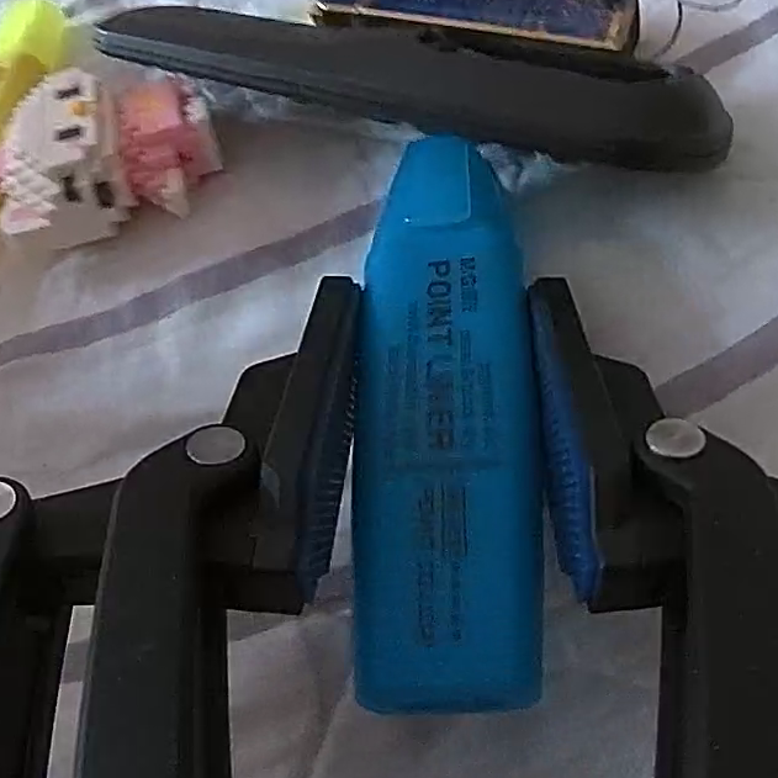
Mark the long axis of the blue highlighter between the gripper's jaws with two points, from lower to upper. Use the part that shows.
(445, 716) and (447, 136)
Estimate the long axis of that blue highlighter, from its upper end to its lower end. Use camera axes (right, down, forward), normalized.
(-0.04, 0.92, -0.39)
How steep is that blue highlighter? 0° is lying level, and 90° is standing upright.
1 degree.
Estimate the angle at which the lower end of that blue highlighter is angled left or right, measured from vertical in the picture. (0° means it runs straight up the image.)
0 degrees.
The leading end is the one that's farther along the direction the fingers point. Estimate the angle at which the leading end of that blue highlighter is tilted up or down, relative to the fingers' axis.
31 degrees up.
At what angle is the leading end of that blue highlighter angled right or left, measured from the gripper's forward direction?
1 degree right.
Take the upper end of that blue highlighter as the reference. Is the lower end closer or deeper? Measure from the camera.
Closer.
